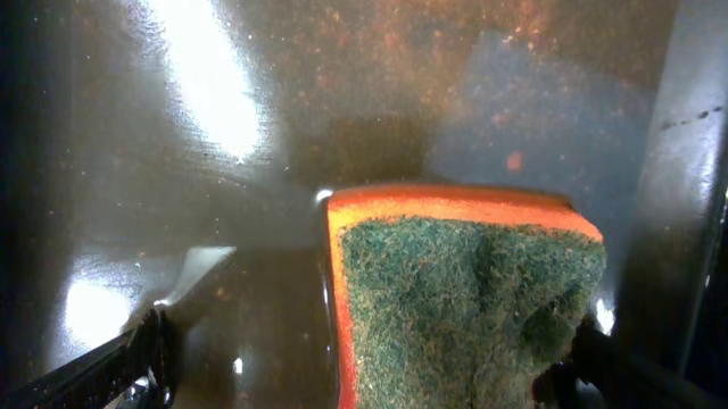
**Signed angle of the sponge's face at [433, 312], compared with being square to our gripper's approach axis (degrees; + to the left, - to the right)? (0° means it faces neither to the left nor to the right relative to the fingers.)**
3

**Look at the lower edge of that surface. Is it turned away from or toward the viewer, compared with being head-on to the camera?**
Away from the viewer.

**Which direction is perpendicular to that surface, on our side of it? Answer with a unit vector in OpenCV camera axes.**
x=-0.05, y=0.16, z=-0.99

